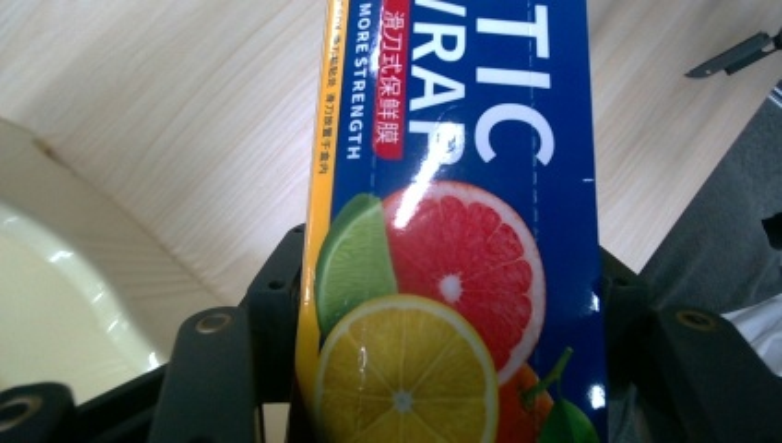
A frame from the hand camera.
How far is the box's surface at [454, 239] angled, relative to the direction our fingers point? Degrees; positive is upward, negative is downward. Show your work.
Normal (right, down, forward): [0.05, -0.20, -0.98]
Fingers: [0.00, -0.30, 0.95]
Result: 29
